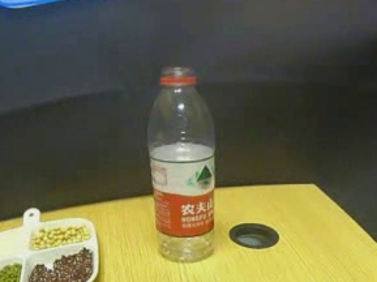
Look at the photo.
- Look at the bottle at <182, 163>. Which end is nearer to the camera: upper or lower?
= The upper end.
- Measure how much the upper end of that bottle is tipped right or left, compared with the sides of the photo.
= Left by 2°.
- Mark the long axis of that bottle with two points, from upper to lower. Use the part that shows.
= <178, 67> and <183, 261>
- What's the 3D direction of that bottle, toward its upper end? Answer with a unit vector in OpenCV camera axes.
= [-0.01, -1.00, -0.10]
